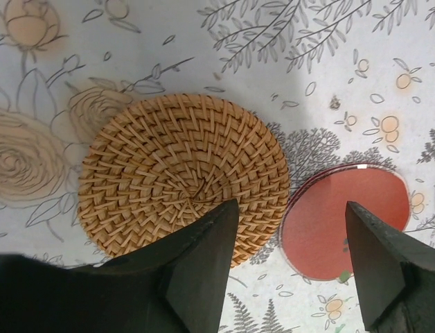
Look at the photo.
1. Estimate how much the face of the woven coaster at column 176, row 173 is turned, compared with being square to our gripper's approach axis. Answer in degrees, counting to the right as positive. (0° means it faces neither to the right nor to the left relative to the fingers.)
15
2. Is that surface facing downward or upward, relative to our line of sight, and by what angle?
21 deg down.
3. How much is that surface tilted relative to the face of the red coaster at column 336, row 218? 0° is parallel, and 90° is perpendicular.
3 deg.
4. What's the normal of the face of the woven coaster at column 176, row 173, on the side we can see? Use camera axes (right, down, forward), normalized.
(-0.01, 0.33, -0.94)
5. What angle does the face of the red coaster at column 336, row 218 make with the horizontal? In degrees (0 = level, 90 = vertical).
1 deg.
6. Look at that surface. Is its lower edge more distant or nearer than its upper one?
More distant.
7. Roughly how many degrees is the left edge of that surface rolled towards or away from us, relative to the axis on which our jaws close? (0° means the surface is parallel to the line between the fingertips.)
16 deg towards.
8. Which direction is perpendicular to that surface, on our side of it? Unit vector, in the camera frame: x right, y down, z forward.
(0.04, 0.35, -0.94)
